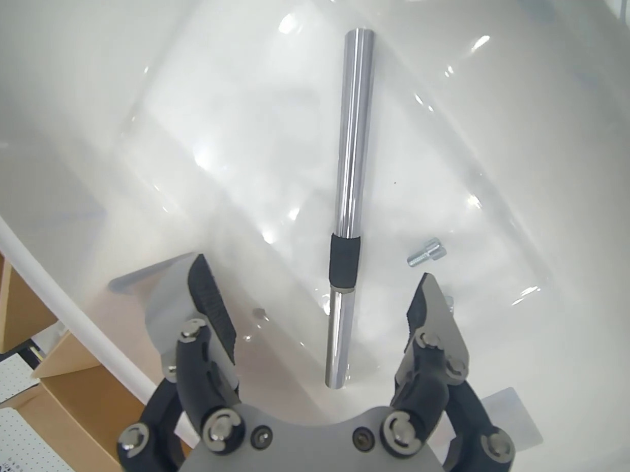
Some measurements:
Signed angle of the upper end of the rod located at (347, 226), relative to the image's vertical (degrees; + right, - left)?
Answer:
4
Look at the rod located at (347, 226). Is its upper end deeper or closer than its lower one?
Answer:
closer
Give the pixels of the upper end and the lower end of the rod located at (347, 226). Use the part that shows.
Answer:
(360, 28) and (335, 388)
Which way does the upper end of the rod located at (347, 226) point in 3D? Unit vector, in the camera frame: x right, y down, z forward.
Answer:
x=0.03, y=-0.98, z=-0.21
